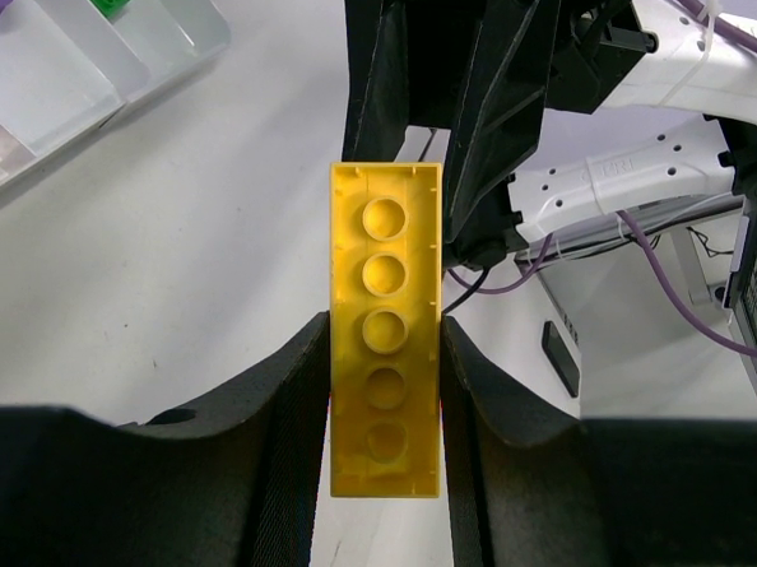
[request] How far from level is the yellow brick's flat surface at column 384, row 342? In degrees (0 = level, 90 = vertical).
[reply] 58 deg
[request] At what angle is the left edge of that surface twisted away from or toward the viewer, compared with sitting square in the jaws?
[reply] 1 deg toward
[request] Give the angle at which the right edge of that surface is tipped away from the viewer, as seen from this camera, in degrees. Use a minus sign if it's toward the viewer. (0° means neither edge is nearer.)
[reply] -2
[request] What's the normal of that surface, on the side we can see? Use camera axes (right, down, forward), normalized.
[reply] x=-0.04, y=0.04, z=-1.00
